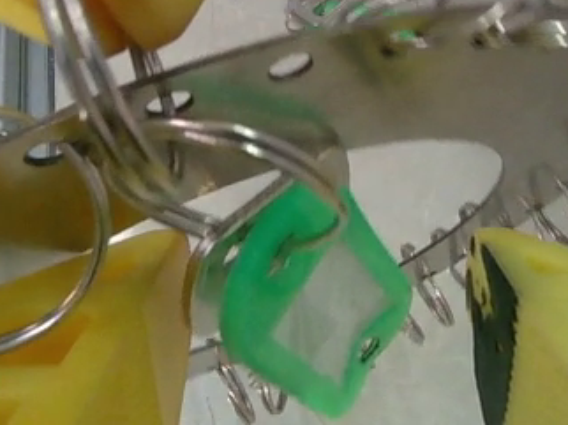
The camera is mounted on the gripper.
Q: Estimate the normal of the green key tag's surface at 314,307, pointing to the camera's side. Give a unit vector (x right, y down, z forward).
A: (0.60, 0.48, -0.64)
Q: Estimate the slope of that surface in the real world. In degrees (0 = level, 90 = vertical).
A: 70°
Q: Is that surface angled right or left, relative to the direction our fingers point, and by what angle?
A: 40° right
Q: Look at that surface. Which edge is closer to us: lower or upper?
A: upper
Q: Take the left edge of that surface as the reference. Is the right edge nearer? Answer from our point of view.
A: no
